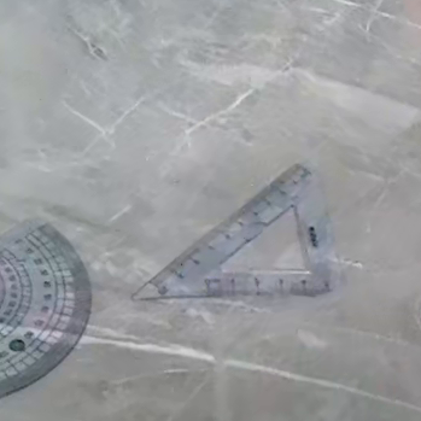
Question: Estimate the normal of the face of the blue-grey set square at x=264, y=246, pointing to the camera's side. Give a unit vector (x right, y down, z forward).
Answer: [0.07, -0.74, -0.67]

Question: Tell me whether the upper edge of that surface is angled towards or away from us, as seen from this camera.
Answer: away

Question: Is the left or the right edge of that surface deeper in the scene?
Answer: right

